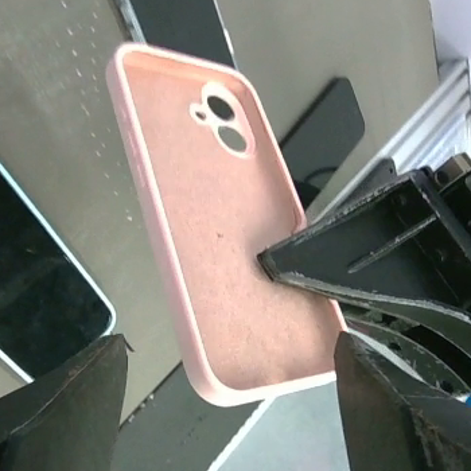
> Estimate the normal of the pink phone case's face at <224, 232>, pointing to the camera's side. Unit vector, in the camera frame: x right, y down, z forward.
(0.55, -0.44, -0.72)
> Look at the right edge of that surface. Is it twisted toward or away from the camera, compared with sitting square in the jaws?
away from the camera
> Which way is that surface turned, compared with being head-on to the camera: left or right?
right
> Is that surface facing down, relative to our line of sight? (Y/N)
N
